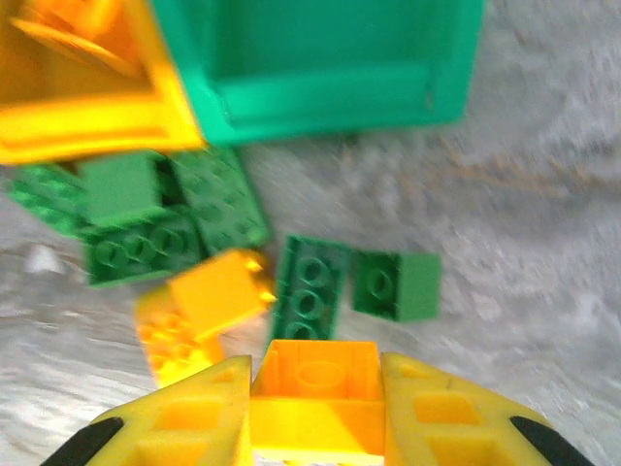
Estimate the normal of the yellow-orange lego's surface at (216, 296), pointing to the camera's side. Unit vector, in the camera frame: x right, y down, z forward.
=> x=-0.15, y=-0.03, z=-0.99
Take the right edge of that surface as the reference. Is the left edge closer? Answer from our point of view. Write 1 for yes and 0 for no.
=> 0
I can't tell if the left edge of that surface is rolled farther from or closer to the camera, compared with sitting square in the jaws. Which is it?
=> Farther from the camera.
